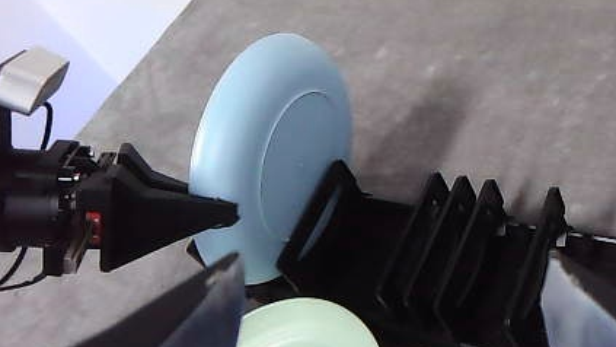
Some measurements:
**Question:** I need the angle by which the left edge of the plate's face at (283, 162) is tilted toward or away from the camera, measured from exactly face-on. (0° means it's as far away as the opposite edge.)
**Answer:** 53° toward the camera

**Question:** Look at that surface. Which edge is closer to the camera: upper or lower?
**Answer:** The upper edge

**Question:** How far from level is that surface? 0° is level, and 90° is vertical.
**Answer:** 81°

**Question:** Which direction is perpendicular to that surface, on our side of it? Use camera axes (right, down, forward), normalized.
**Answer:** [0.80, 0.22, -0.56]

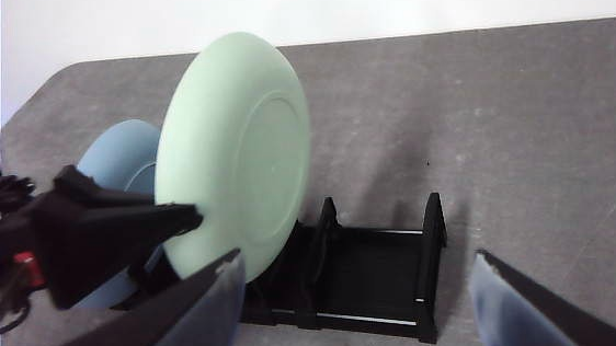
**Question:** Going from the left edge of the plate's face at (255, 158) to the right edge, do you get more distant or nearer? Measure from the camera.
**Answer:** More distant

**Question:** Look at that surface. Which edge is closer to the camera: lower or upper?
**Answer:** The upper edge

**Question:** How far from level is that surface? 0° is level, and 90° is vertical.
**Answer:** 86°

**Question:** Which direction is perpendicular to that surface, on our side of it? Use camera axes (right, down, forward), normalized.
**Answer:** [0.90, 0.15, -0.41]

